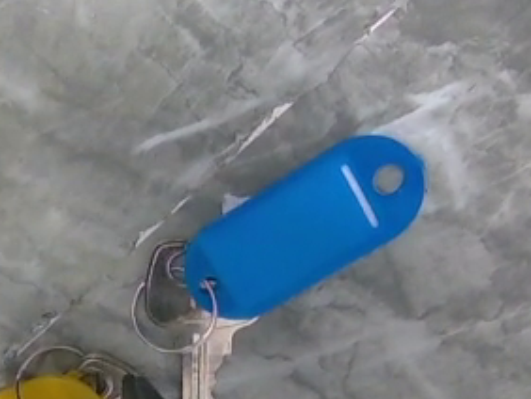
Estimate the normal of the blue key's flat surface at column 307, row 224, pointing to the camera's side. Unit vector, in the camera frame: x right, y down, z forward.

x=0.22, y=0.22, z=-0.95

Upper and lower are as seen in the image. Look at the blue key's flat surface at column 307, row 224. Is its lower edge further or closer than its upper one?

further

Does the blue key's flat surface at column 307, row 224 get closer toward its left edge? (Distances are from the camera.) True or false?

true

